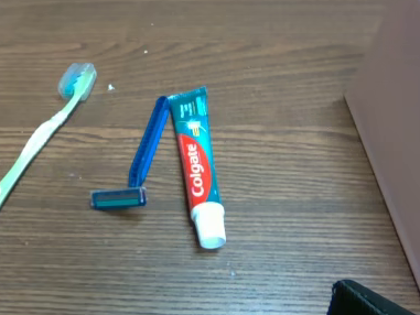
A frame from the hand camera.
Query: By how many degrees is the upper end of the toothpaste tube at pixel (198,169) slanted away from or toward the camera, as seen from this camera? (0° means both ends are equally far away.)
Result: Away from the camera by 40 degrees
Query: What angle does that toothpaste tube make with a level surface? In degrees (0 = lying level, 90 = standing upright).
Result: 1 degree
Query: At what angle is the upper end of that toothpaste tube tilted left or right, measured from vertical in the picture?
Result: Left by 9 degrees
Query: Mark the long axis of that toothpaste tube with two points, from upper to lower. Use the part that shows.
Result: (185,90) and (211,249)
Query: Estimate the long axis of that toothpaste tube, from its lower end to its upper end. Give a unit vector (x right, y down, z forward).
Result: [-0.15, -0.76, 0.63]
